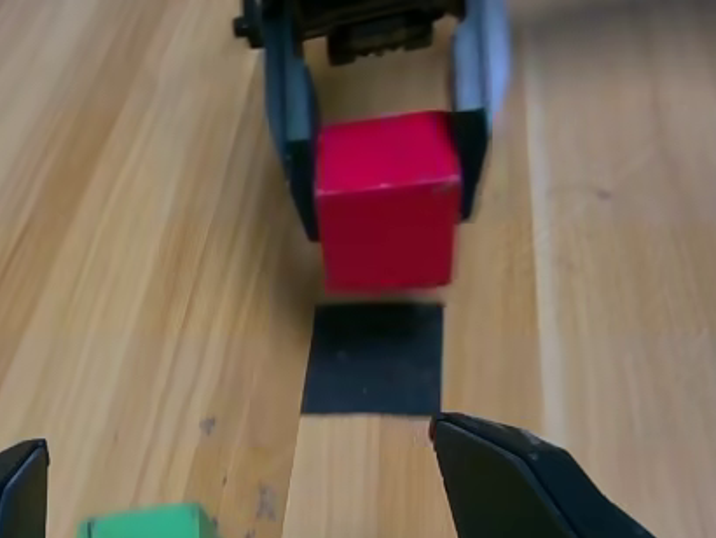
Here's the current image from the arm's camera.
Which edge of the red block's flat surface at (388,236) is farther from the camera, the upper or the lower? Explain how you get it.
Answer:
Normal (right, down, forward): (-0.03, 0.66, -0.75)
Result: lower
